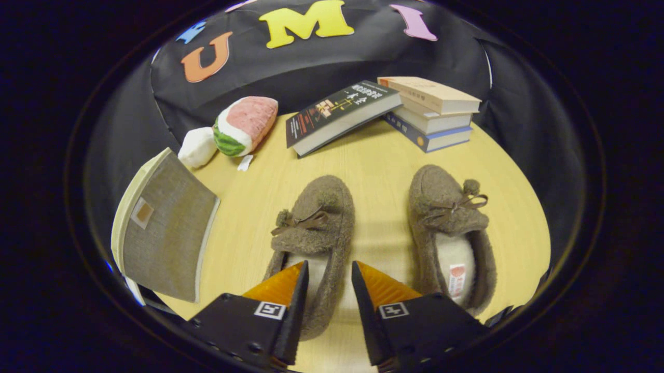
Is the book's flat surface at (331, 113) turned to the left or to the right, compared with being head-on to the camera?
left
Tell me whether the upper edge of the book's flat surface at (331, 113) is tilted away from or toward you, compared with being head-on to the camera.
away
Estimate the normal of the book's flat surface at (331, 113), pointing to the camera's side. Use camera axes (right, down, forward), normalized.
(-0.47, -0.48, -0.74)
